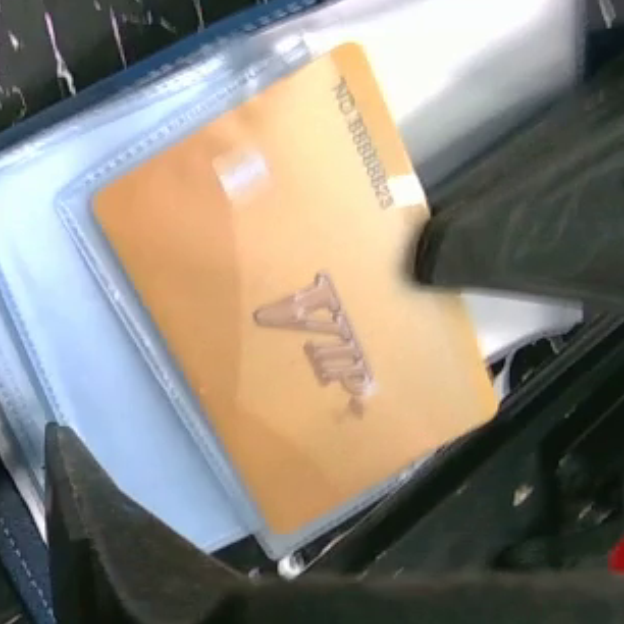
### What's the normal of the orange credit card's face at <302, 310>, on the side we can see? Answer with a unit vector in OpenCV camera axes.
[0.39, 0.26, -0.88]

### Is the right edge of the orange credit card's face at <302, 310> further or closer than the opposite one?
Further

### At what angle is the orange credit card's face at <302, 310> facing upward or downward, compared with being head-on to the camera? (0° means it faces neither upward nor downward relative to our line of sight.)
16 deg down

